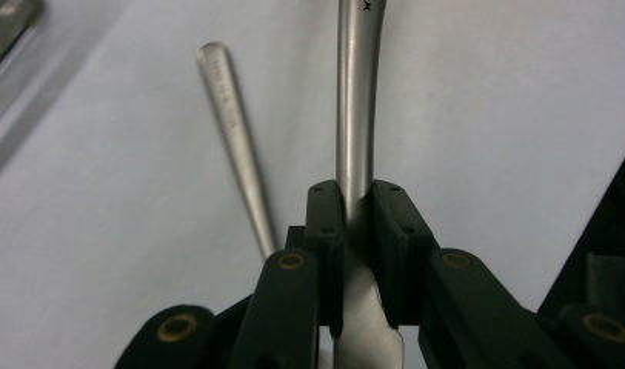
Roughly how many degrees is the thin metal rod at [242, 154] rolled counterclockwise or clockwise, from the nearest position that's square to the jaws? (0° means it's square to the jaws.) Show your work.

Ends: upper [209, 43]; lower [272, 254]
Axis, lower to upper (right, down, forward): x=-0.29, y=-0.95, z=0.07
Fingers: x=0.04, y=-0.30, z=0.95
Result: 18 deg counterclockwise.

